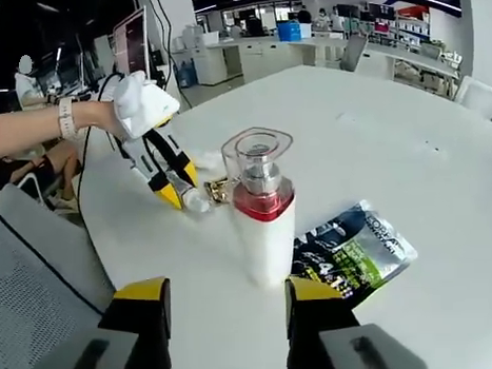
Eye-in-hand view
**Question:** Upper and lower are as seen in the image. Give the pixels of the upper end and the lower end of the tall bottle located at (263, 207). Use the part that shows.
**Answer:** (251, 128) and (272, 287)

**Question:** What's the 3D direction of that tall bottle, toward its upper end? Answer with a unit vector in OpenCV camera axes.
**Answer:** x=-0.15, y=-0.83, z=-0.53

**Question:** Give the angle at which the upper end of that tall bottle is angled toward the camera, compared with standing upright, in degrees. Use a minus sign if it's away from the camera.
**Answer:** -8

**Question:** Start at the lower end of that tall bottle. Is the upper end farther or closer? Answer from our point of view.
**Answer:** closer

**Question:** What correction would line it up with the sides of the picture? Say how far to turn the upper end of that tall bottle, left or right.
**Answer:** turn it right by 7 degrees

